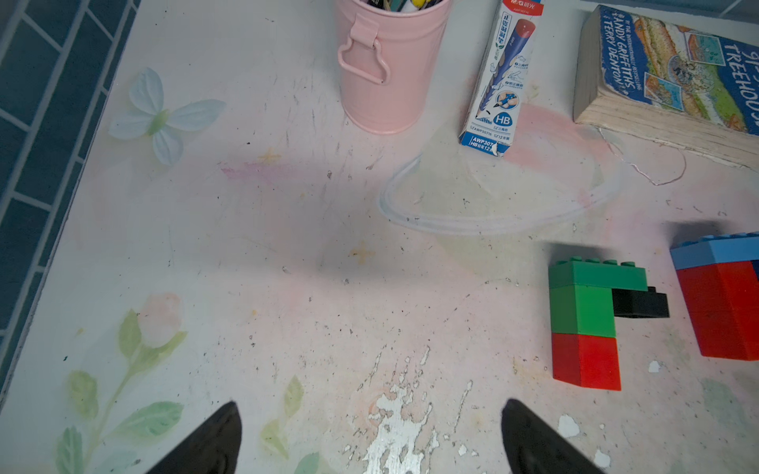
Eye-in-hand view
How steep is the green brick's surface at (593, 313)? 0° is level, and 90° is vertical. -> 1°
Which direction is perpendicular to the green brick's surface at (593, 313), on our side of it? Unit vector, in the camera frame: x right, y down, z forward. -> [0.04, -0.27, -0.96]
